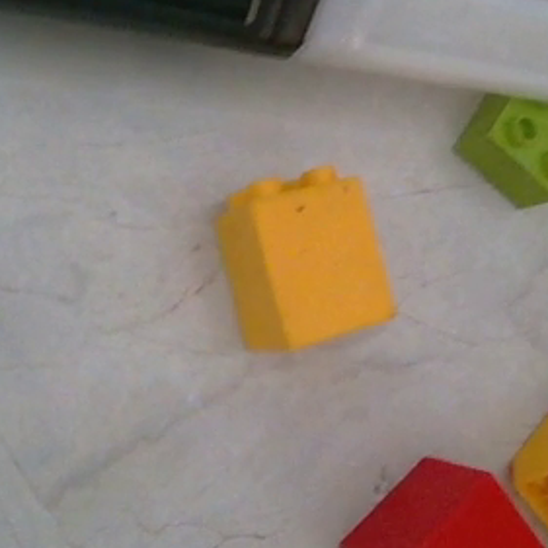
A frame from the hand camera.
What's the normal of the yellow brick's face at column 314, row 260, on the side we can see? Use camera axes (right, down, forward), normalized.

(0.36, -0.10, -0.93)

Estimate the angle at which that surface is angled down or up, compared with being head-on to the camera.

7 degrees up

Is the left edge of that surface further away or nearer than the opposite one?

nearer

